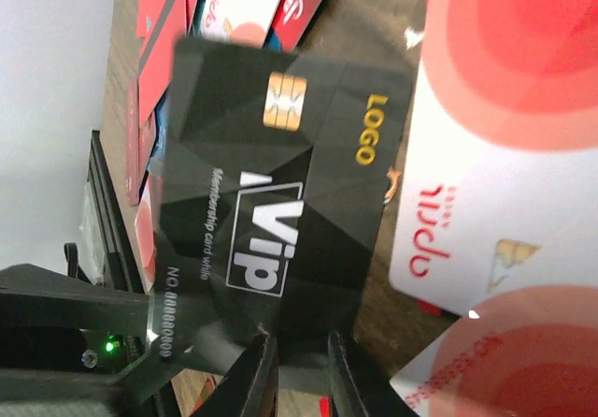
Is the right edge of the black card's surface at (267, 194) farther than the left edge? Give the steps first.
Normal (right, down, forward): [-0.09, 0.19, -0.98]
Result: no
